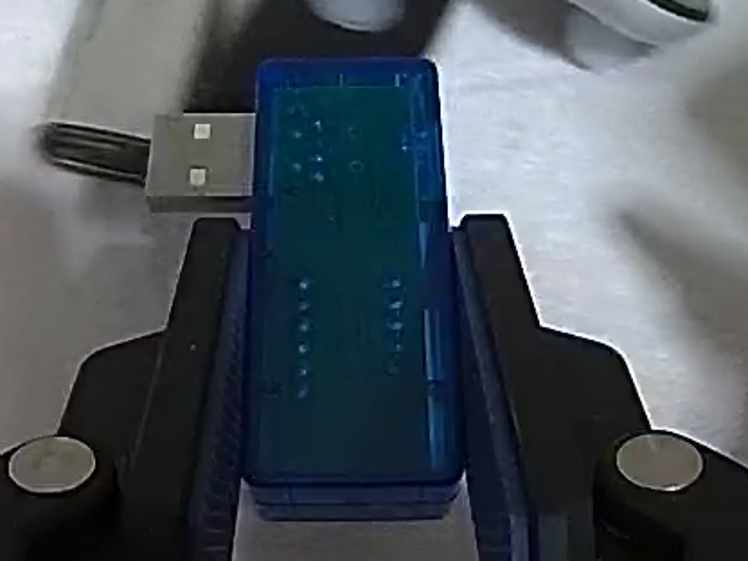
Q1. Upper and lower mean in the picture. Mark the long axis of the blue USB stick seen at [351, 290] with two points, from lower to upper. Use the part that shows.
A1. [350, 519] and [353, 60]

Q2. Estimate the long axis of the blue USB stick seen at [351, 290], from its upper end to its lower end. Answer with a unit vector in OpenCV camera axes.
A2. x=0.00, y=0.94, z=-0.34

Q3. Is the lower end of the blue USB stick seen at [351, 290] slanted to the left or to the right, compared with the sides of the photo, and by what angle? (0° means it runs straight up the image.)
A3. 0 degrees

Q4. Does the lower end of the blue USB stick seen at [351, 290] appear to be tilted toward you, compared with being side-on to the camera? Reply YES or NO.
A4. YES

